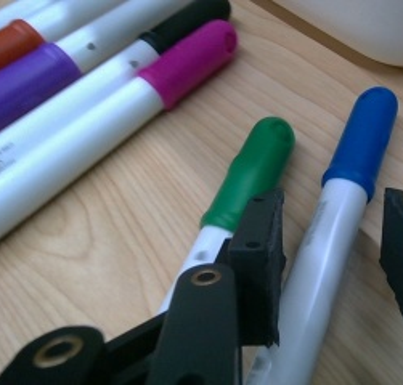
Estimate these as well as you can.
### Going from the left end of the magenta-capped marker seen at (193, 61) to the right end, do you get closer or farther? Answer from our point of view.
Farther

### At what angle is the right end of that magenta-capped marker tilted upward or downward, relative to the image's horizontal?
Up by 38 deg

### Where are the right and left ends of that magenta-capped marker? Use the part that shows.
(234, 29) and (152, 93)

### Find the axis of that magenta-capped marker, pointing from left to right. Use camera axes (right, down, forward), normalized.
x=0.66, y=-0.71, z=0.25

